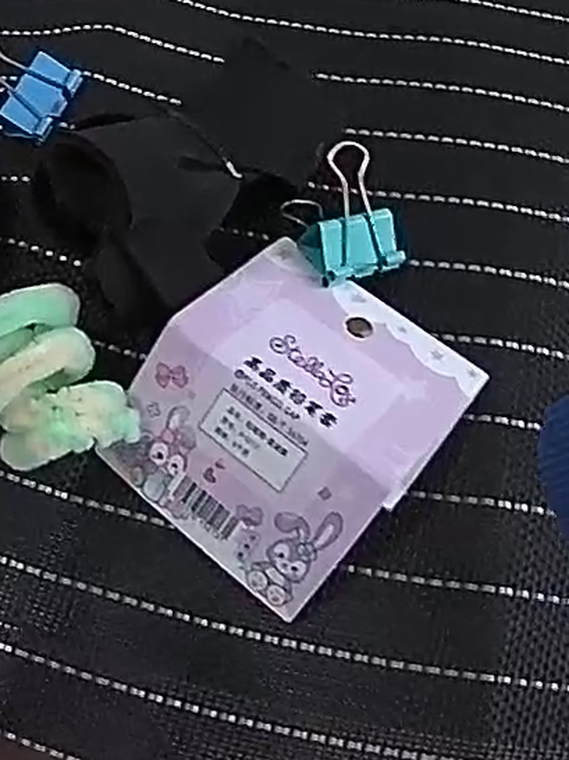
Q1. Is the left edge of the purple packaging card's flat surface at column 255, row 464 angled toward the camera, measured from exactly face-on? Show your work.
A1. Normal (right, down, forward): [-0.36, 0.07, -0.93]
Result: No

